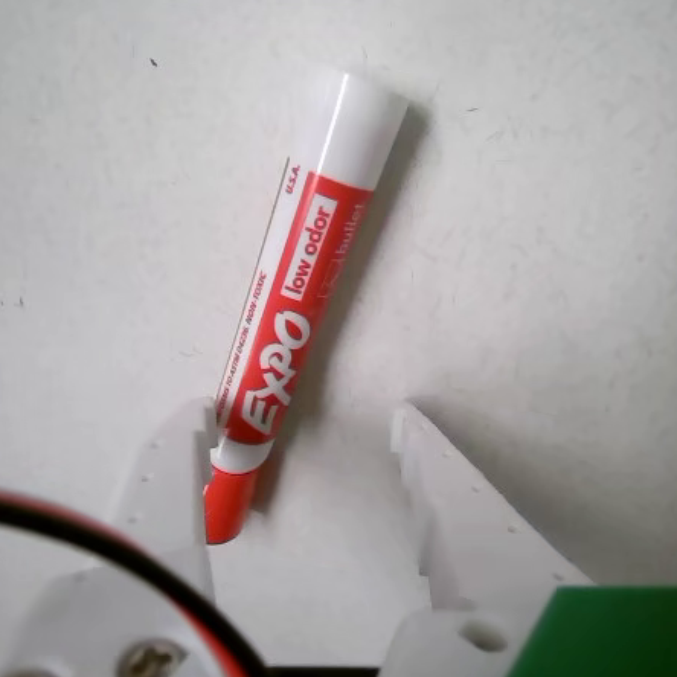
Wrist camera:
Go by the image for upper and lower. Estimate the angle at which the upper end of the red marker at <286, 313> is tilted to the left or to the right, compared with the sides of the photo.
18° to the right.

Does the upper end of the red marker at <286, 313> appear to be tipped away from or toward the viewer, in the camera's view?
Toward the viewer.

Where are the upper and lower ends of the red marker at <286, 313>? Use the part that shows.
<363, 80> and <209, 542>

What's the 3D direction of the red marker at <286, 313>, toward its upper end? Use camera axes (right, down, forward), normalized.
x=0.33, y=-0.84, z=-0.43

